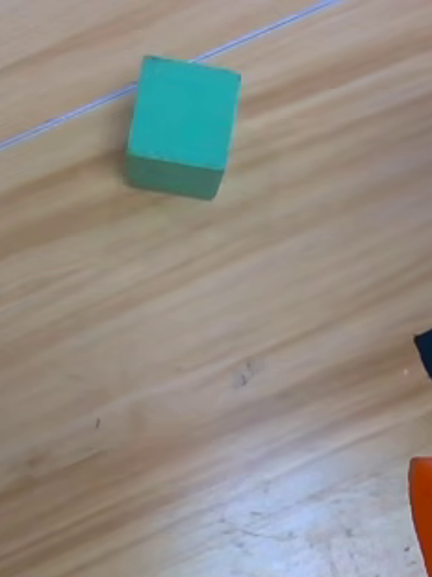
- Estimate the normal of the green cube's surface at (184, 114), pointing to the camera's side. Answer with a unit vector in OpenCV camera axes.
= [0.09, -0.15, -0.98]
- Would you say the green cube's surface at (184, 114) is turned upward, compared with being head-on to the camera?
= Yes.
